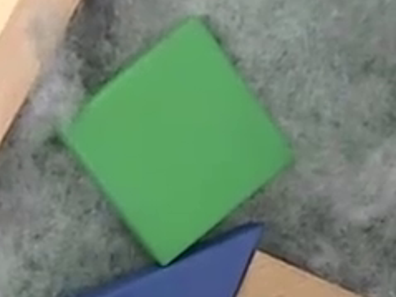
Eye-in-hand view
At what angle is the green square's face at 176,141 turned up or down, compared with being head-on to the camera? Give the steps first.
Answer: Normal (right, down, forward): [0.27, 0.00, -0.96]
Result: up by 1 degree
